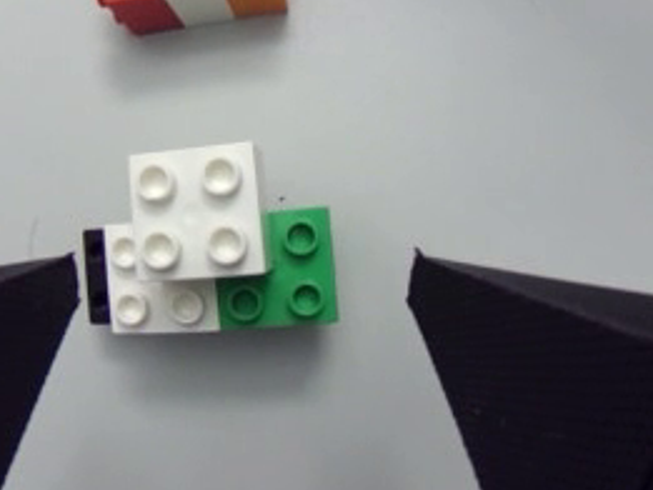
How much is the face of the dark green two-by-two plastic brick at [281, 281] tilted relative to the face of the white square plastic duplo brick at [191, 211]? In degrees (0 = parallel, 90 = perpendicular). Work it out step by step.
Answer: Normal (right, down, forward): [0.03, -0.02, -1.00]
Other normal: [-0.01, -0.01, -1.00]
Result: 2 degrees
